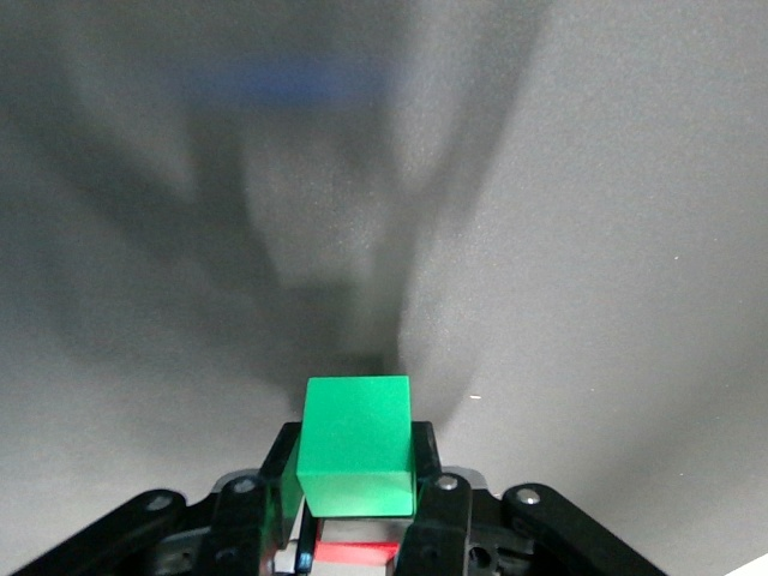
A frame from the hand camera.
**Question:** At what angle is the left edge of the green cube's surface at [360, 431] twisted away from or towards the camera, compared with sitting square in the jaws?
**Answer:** away by 1 deg

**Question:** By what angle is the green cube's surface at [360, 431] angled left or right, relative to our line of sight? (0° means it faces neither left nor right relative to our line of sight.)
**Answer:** left by 5 deg

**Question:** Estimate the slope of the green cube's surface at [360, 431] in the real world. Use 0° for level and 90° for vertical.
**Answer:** 86 deg

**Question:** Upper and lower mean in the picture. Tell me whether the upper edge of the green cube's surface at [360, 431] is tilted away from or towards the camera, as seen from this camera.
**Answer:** away

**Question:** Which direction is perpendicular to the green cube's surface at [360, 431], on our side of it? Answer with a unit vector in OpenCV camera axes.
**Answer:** [-0.04, -0.71, -0.71]

